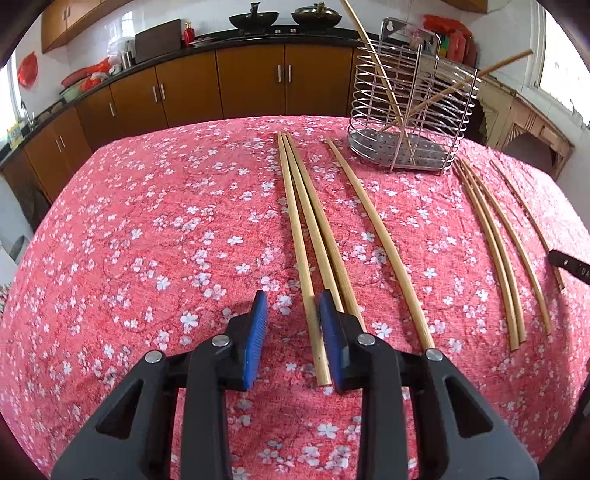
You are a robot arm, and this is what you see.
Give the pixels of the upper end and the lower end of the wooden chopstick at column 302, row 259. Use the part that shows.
column 278, row 132 and column 324, row 386
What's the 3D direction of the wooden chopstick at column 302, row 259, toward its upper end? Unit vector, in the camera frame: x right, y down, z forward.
(-0.13, -0.78, 0.61)
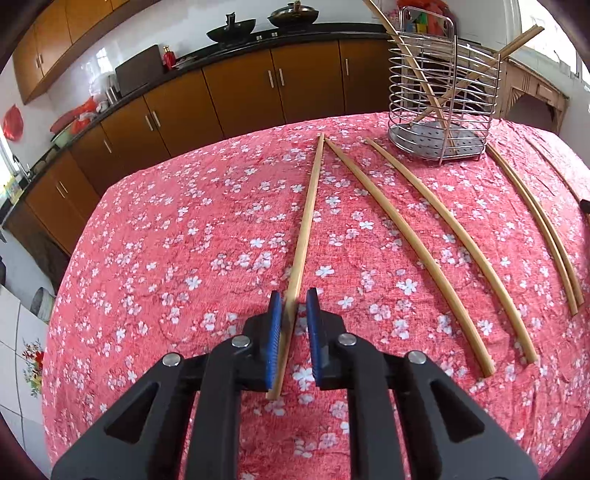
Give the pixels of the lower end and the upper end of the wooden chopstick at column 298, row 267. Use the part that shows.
column 273, row 400 and column 321, row 132
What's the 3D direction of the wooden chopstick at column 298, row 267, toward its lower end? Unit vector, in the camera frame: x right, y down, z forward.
(-0.16, 0.78, -0.60)
